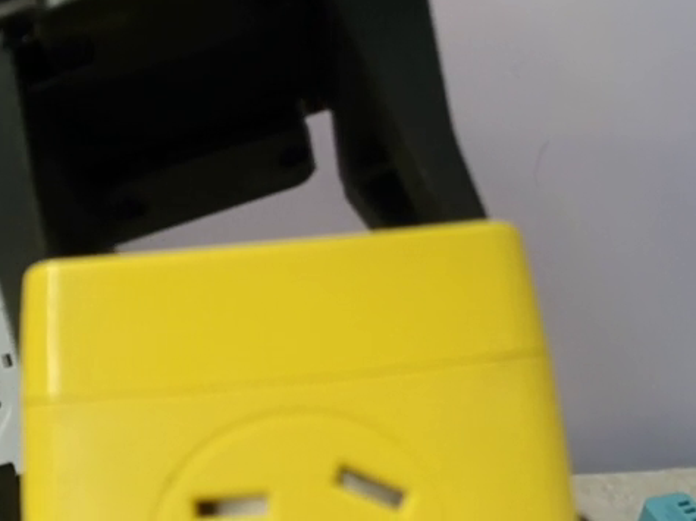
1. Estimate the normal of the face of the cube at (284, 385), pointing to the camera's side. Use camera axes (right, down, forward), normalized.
[0.09, -0.31, -0.95]
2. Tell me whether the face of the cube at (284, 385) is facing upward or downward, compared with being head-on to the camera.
up
